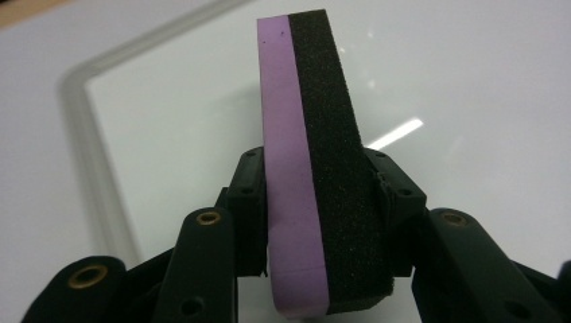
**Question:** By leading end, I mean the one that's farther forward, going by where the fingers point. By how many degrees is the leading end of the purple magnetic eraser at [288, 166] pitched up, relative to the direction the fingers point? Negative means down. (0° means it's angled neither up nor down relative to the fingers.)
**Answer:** 46

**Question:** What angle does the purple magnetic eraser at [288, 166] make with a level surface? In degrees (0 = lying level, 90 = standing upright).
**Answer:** 1°.

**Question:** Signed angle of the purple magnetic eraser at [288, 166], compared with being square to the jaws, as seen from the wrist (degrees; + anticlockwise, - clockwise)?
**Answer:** 7

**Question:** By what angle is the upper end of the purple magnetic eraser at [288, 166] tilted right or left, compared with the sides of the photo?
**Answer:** 6° left.

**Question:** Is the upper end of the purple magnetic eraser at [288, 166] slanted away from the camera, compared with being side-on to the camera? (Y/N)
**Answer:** Y

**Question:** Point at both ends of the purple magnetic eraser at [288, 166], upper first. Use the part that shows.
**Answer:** [272, 18] and [305, 317]

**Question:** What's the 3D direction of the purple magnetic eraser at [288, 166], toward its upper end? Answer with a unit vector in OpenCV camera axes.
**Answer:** x=-0.09, y=-0.89, z=0.45

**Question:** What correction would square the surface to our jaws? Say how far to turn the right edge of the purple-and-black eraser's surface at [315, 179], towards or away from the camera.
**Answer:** Turn it 4° away from the camera.

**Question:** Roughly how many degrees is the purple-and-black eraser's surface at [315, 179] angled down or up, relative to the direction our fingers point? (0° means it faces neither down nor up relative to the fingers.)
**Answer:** 44° up.

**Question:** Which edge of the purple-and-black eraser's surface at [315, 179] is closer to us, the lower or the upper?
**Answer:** Lower.

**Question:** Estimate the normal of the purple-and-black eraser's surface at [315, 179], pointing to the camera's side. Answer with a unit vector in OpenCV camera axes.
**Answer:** x=-0.08, y=-0.44, z=-0.89

